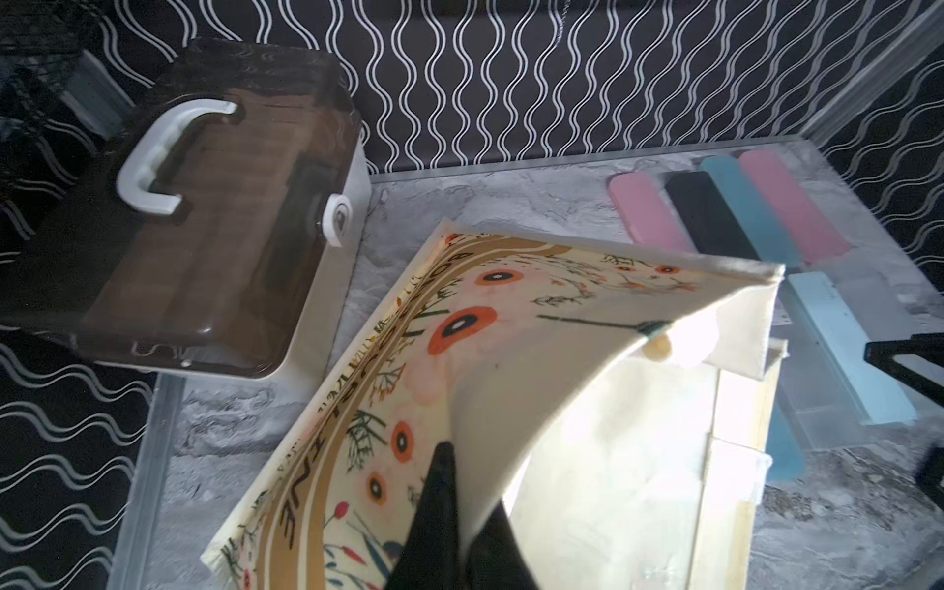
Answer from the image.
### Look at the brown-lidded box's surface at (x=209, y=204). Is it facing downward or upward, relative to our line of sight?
up

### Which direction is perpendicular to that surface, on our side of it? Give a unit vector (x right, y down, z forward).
[0.11, -0.41, -0.90]

